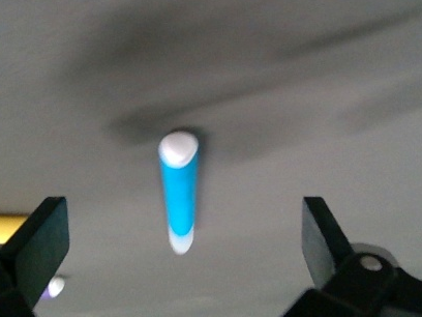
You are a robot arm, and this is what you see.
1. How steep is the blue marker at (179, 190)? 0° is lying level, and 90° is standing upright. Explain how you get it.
Ends: upper (177, 131); lower (182, 254)
Axis, lower to upper (right, down, forward): x=0.04, y=-0.48, z=-0.88
Up: x=0.07, y=0.89, z=-0.45
Result: 1°
